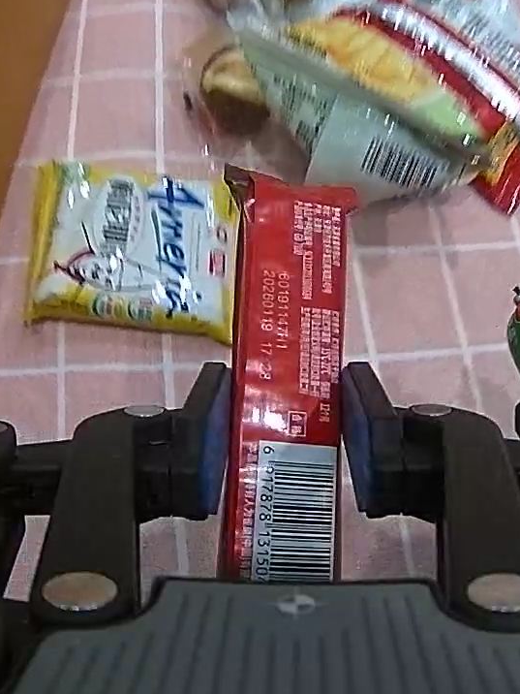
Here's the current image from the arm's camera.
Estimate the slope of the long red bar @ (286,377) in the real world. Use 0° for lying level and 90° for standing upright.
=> 7°.
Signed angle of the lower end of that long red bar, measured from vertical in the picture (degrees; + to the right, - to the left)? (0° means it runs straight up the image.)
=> -4
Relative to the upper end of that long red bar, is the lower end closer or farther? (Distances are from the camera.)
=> Closer.
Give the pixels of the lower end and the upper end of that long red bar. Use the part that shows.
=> (273,583) and (298,171)
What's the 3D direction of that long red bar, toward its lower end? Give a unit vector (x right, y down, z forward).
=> (-0.07, 0.96, -0.27)
